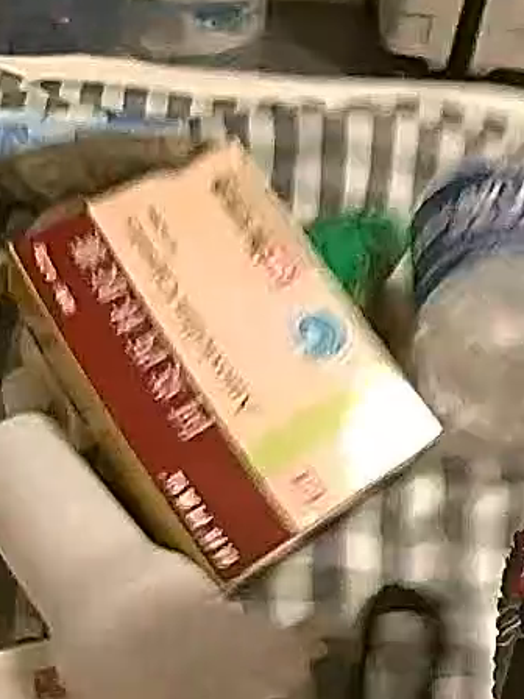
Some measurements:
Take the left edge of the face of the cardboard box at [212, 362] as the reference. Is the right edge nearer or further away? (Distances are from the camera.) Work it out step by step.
Normal (right, down, forward): (0.19, -0.42, -0.89)
Result: Further away
